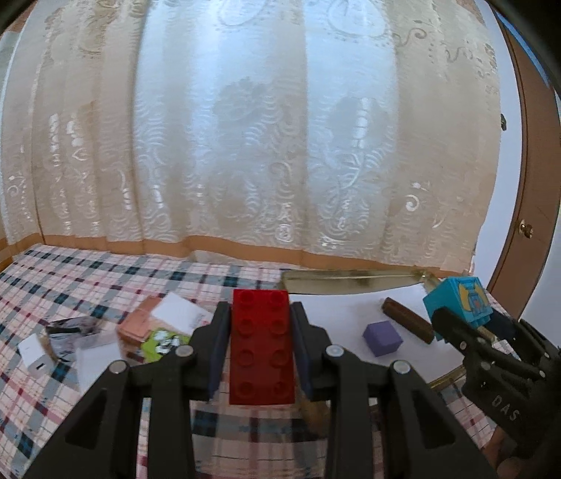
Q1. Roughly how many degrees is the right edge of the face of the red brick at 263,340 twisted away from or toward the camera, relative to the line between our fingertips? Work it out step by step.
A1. Normal (right, down, forward): [0.11, -0.68, -0.73]
Line between the fingertips: [0.99, 0.01, 0.10]
Result: Away by 1°.

